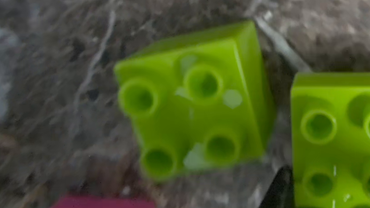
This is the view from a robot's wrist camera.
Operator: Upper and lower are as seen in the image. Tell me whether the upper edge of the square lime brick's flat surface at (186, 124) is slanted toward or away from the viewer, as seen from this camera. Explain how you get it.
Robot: Normal (right, down, forward): [-0.35, 0.42, -0.84]
Result: Toward
